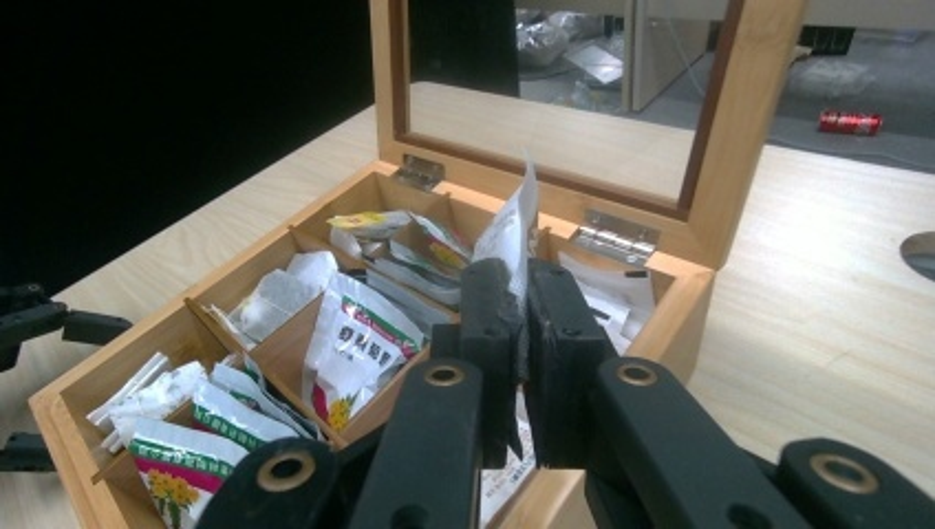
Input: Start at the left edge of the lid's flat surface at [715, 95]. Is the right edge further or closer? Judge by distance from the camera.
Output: Closer
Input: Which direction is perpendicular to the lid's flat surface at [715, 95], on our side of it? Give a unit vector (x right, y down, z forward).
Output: x=-0.66, y=0.33, z=-0.67
